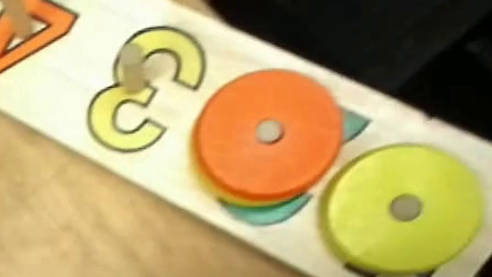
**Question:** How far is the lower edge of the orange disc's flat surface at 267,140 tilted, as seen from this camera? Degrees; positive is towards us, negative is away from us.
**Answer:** 10

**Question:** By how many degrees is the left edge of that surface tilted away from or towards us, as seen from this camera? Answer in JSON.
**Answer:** {"direction": "towards", "degrees": 6}

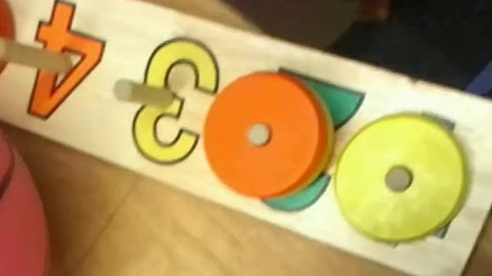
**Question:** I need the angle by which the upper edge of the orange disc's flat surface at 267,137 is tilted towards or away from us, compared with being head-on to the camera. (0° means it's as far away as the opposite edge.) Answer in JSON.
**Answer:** {"direction": "away", "degrees": 1}

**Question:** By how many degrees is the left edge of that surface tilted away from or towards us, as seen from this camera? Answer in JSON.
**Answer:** {"direction": "away", "degrees": 16}

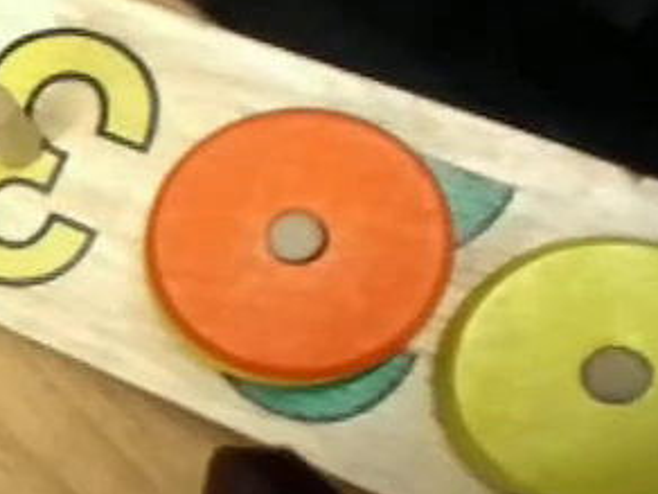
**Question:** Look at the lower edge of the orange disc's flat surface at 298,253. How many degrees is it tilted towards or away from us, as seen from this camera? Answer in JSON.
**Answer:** {"direction": "towards", "degrees": 6}

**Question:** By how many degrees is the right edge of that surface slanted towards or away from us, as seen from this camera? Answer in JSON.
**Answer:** {"direction": "away", "degrees": 1}

